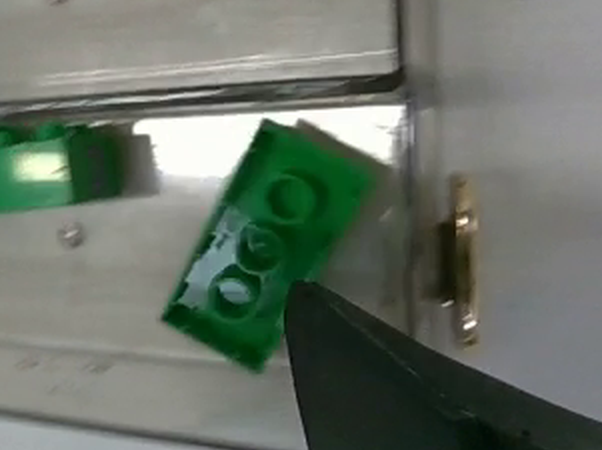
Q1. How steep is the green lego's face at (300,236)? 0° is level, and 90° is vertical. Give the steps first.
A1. Normal (right, down, forward): [-0.24, 0.10, -0.97]
Up: [-0.23, 0.11, -0.97]
Result: 1°

